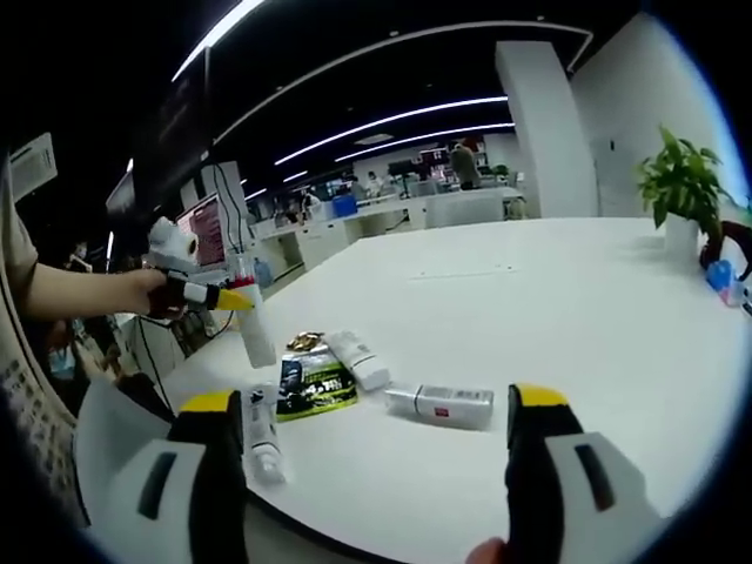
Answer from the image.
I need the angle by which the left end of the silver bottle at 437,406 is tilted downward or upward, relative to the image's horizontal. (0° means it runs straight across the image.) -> 6° up.
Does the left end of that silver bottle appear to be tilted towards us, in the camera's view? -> Nope.
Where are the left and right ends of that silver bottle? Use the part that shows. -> 382,398 and 493,410
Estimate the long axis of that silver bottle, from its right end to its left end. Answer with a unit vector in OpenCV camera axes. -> x=-0.84, y=0.09, z=0.53
